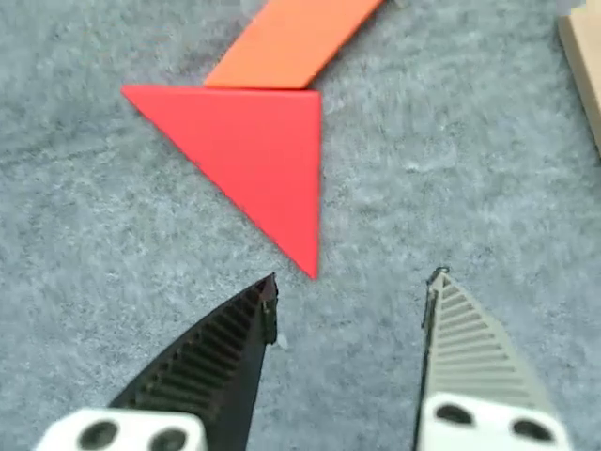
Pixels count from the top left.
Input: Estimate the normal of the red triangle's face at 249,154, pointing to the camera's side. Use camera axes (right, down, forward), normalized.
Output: (-0.06, 0.32, -0.95)
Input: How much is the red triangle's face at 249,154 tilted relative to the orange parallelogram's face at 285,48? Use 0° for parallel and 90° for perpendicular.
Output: 1°
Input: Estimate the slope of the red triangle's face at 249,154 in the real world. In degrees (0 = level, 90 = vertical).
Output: 1°
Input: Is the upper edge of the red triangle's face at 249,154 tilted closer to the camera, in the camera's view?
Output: yes
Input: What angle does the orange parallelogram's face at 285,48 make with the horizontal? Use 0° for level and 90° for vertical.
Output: 1°
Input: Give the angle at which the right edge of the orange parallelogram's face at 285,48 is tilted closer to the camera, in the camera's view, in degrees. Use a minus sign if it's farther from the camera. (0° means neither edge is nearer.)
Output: 6
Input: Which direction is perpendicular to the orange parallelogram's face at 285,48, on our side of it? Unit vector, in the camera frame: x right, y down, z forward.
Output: (-0.07, 0.31, -0.95)
